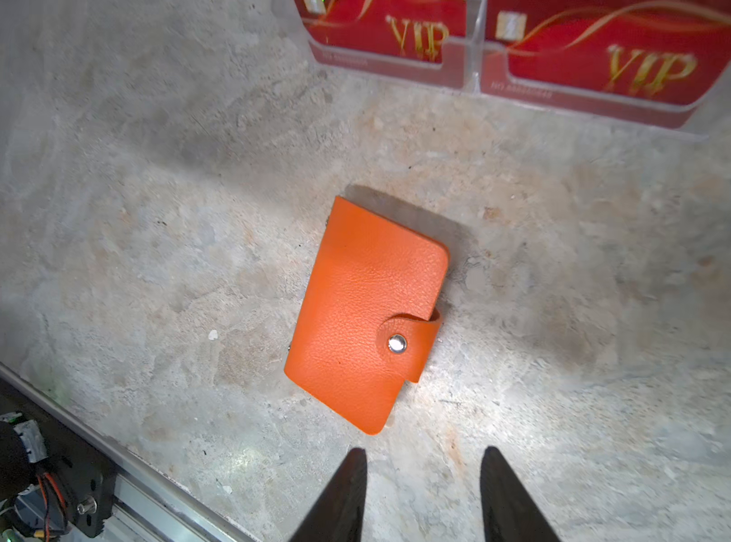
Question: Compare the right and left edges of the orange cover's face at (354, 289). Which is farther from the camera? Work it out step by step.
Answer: Normal (right, down, forward): (-0.49, 0.04, -0.87)
Result: The left edge

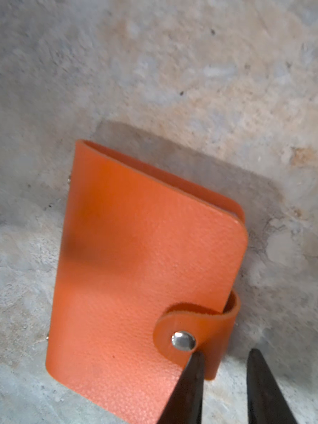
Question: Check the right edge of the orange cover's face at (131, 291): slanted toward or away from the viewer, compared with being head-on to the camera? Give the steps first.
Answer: Normal (right, down, forward): (-0.48, 0.18, -0.86)
Result: Toward the viewer

